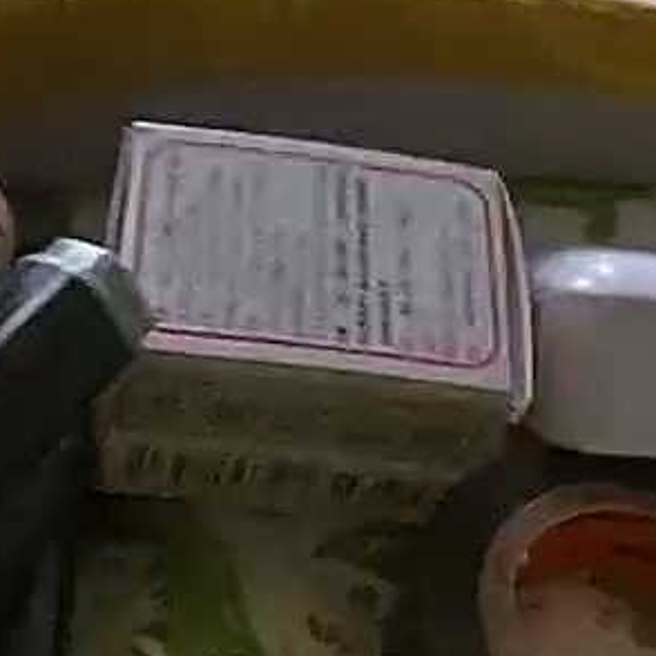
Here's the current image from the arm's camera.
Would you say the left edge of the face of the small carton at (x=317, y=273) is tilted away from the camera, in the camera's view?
no
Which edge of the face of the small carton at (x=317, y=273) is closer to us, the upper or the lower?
the lower edge
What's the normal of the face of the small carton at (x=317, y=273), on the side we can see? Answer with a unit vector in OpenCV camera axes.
(0.20, -0.56, -0.80)
